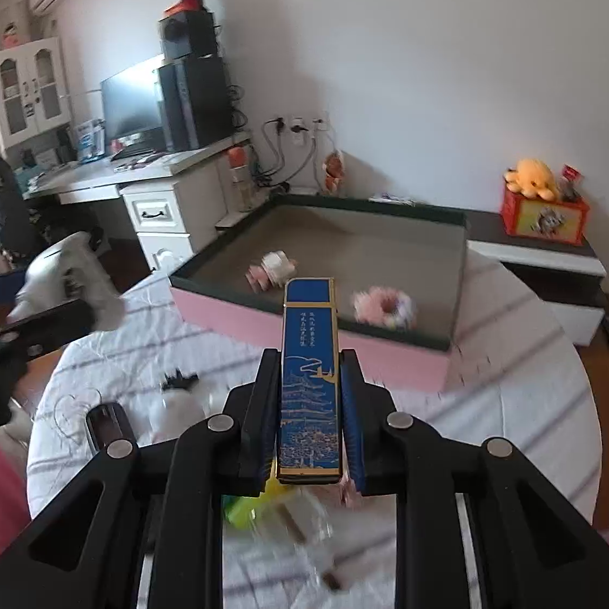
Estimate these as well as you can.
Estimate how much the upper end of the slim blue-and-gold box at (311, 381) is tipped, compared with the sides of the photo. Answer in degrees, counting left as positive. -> 2
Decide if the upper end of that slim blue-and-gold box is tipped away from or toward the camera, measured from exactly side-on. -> away
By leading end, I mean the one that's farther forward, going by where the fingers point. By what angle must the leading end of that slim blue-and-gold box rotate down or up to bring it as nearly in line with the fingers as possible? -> turn it 29 degrees down
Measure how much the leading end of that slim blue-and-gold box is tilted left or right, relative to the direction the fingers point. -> 1 degree left
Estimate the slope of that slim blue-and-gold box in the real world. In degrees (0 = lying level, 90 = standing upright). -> 10 degrees
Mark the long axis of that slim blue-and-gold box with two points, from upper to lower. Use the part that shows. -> (308, 278) and (314, 484)
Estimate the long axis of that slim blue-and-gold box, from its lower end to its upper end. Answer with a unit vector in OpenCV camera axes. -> x=-0.01, y=-0.75, z=0.66
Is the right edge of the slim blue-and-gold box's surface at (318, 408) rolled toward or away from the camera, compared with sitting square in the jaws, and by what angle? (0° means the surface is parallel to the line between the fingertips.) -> 6 degrees away
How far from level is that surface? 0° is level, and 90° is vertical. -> 16 degrees
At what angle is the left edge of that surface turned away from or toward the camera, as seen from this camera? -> 9 degrees toward
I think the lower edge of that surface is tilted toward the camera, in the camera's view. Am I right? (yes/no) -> yes
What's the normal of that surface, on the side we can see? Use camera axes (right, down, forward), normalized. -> x=0.10, y=-0.65, z=-0.75
